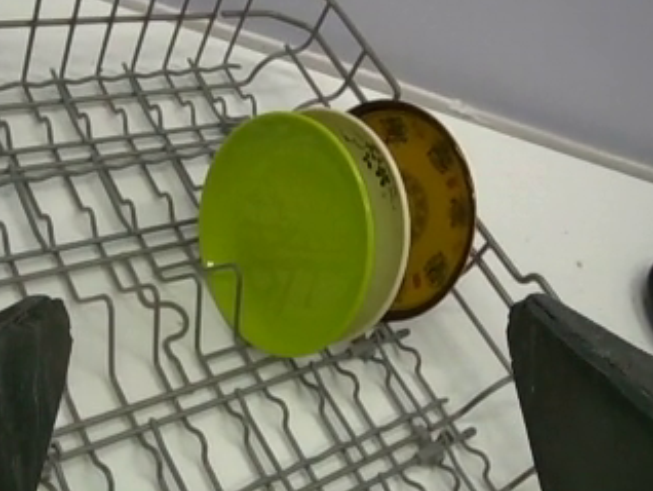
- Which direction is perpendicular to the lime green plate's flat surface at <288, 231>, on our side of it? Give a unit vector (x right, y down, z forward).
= [-0.66, 0.08, -0.74]
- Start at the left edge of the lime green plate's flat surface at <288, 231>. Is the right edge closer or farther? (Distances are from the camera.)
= Closer
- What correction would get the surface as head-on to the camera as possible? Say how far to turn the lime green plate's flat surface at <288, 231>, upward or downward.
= Turn it 5° upward
